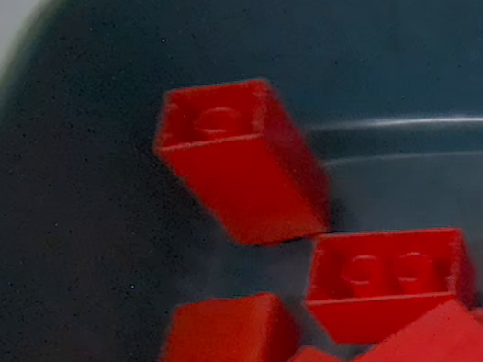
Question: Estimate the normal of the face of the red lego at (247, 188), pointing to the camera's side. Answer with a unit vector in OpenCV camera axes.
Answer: x=-0.10, y=0.65, z=-0.76

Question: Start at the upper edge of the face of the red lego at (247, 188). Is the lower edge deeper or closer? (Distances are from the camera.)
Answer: Deeper

